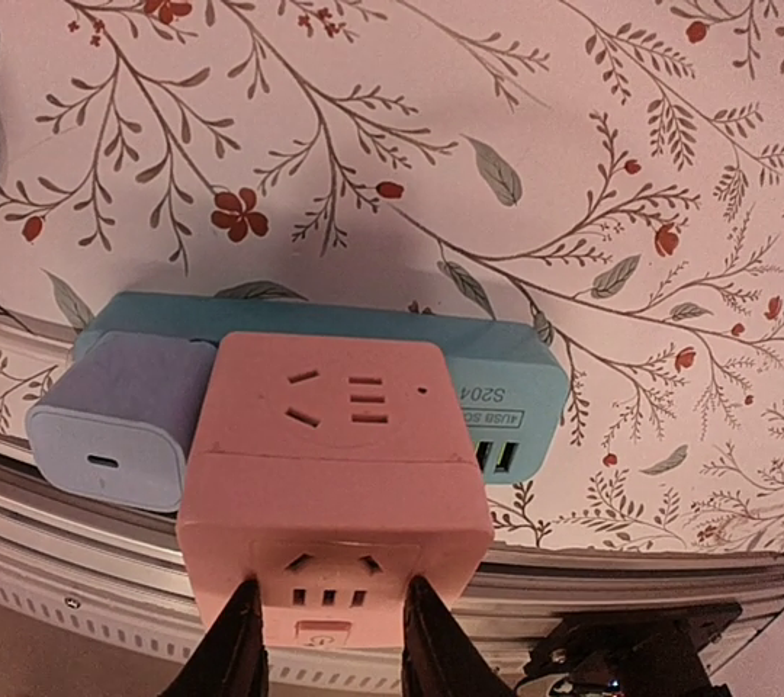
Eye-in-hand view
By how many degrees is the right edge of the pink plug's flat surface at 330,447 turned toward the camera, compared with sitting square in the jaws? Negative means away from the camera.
-6
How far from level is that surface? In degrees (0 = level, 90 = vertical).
81°
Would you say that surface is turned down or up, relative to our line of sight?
up
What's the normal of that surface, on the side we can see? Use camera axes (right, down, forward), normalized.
(0.16, -0.81, -0.56)
